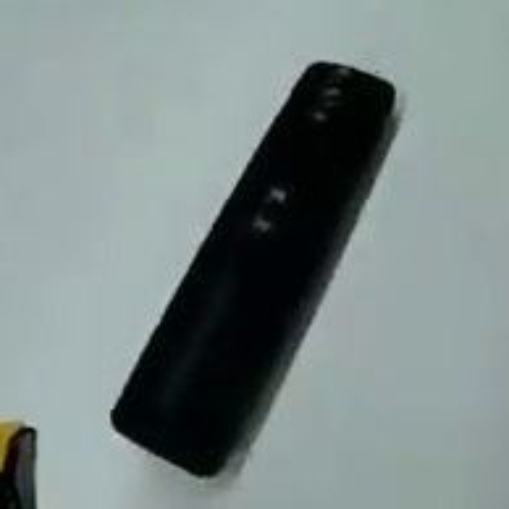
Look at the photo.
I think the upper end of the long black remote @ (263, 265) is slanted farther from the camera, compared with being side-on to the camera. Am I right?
Yes.

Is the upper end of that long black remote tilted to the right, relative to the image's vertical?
Yes.

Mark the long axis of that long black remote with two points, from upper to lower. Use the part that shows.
(366, 71) and (161, 457)

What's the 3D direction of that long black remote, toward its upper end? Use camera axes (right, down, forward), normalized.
x=0.46, y=-0.84, z=0.28

